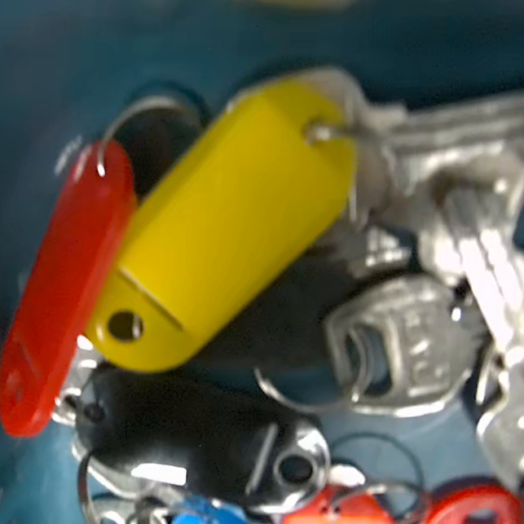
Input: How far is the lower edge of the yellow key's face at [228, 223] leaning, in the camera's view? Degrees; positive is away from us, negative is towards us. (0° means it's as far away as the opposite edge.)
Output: 17
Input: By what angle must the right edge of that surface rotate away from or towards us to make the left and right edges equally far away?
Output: turn it towards us by 3 degrees
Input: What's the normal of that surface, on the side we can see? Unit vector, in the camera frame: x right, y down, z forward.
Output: x=0.10, y=0.36, z=-0.93
